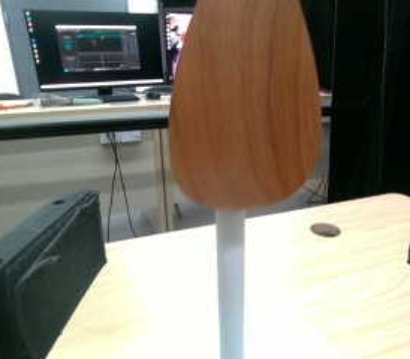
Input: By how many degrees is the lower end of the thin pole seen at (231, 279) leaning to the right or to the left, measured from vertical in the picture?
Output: 0°.
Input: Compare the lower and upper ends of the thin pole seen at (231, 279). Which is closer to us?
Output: The upper end.
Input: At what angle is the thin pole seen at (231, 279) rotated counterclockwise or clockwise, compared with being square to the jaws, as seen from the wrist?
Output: 0°.
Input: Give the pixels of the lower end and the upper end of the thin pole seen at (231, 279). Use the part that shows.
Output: (231, 358) and (231, 210)
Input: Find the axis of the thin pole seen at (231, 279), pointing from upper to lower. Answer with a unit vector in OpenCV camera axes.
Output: x=0.03, y=0.93, z=0.37
